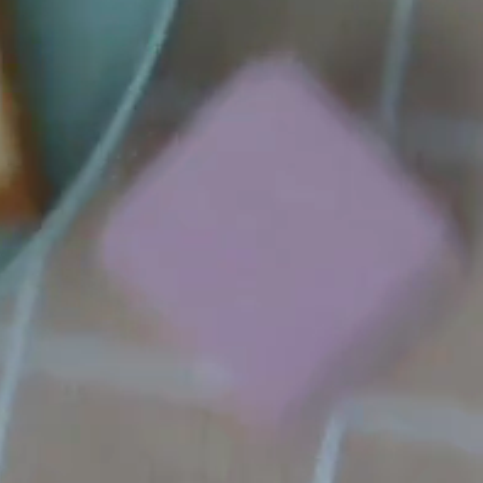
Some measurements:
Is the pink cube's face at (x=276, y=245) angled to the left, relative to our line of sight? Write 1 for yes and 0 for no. 1
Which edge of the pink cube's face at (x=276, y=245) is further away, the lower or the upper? upper
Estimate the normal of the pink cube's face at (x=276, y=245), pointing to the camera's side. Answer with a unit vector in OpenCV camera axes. (-0.16, -0.19, -0.97)
